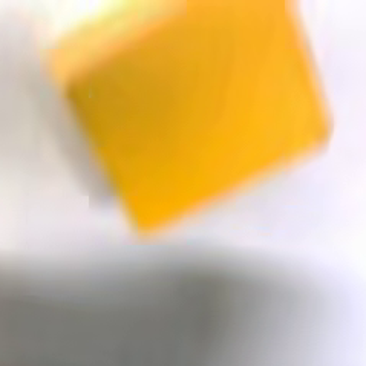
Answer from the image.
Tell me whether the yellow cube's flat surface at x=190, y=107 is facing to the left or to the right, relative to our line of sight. Right
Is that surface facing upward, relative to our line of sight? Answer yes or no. No
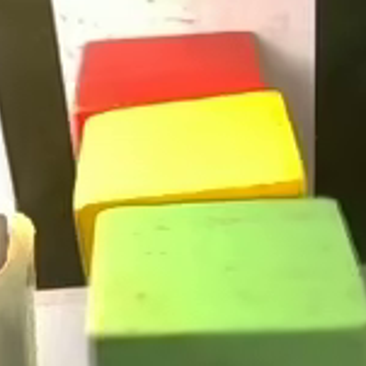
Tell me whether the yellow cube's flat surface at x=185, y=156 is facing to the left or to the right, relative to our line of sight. Left
